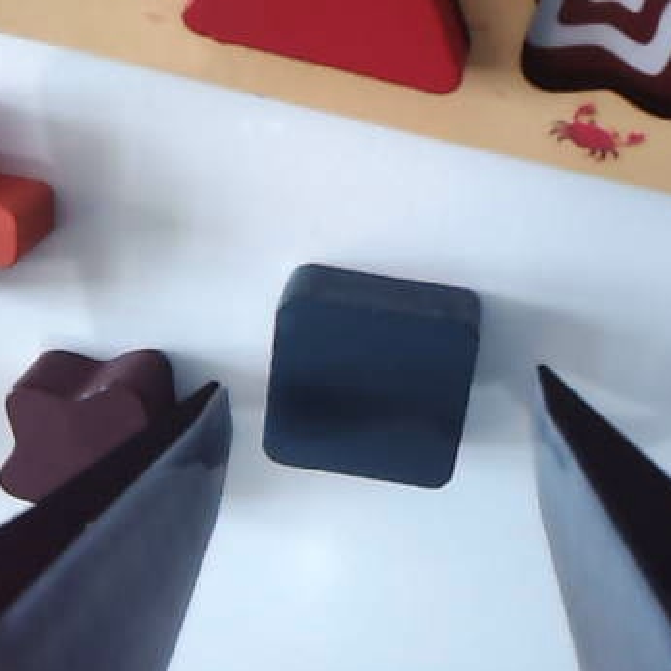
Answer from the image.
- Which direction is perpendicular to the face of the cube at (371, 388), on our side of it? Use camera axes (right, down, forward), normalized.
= x=-0.14, y=0.48, z=-0.87
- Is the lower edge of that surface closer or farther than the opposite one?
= Farther.
